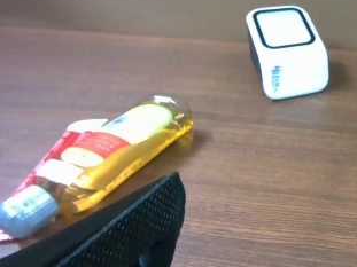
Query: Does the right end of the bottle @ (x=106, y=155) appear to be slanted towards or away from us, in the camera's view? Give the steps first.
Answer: Ends: right (x=183, y=100); left (x=1, y=229)
Axis, left to right (right, down, forward): [0.66, -0.57, 0.48]
Result: Away
